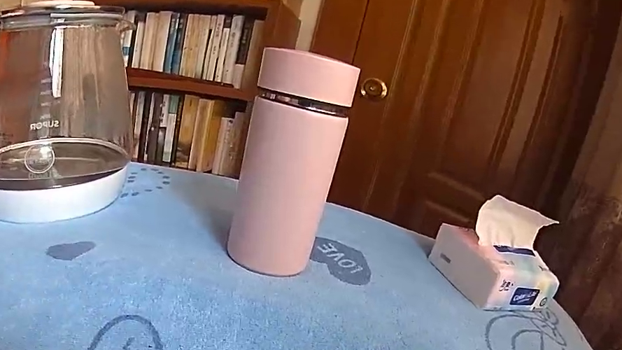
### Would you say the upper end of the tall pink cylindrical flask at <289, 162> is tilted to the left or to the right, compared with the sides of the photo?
Right

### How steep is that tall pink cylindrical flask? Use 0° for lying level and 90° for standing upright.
87°

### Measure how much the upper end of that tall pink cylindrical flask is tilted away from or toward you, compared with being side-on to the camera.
14° toward

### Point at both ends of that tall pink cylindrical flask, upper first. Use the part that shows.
<311, 53> and <265, 273>

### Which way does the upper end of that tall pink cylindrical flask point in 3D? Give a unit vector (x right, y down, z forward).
[0.23, -0.94, -0.24]

